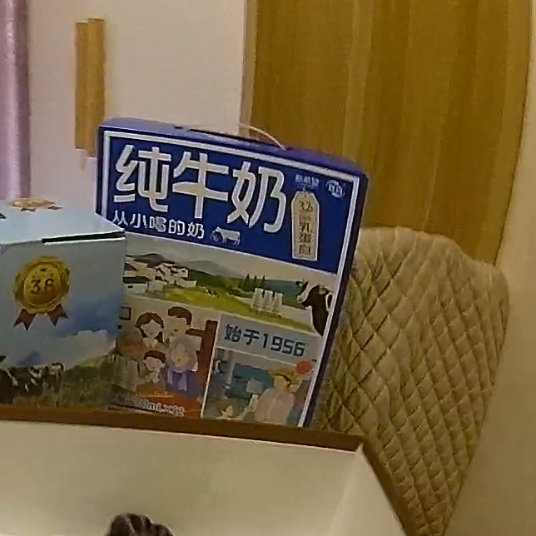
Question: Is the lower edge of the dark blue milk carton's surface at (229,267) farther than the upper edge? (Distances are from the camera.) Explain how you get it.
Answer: Normal (right, down, forward): [0.04, 0.29, -0.96]
Result: Yes.

